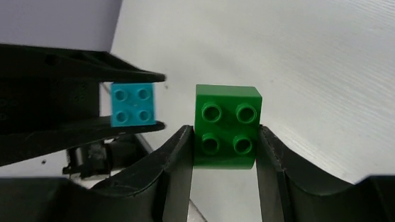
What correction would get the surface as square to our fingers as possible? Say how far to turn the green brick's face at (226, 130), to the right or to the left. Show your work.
Normal (right, down, forward): (-0.06, 0.18, -0.98)
Fingers: (0.07, -0.80, 0.60)
Result: turn it to the left by 4°
